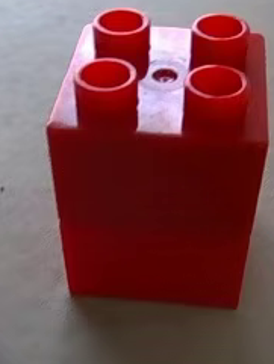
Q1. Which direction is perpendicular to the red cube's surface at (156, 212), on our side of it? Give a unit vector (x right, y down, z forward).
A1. (-0.09, 0.60, -0.79)

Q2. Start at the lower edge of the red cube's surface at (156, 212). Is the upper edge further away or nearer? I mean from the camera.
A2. Nearer

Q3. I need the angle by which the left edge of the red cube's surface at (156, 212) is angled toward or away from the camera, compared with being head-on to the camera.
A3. 5 degrees away from the camera

